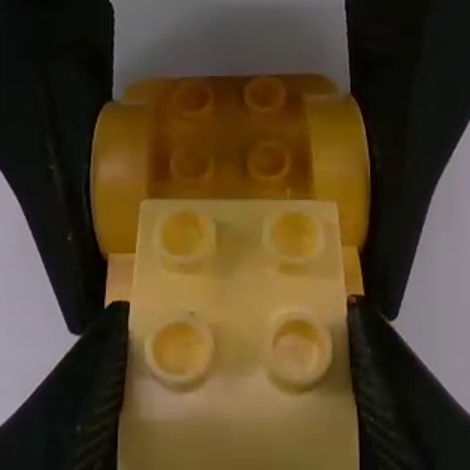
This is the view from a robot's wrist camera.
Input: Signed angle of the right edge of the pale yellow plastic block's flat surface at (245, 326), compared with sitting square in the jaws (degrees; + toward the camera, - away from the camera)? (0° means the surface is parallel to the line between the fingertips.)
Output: -1
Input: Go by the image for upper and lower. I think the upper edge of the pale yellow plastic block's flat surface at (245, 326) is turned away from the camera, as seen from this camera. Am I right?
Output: yep
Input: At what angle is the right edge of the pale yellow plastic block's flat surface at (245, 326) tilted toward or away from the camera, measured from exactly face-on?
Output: away by 1 degree
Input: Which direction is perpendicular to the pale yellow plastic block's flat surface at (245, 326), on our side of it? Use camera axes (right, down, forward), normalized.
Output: (0.01, -0.36, -0.93)
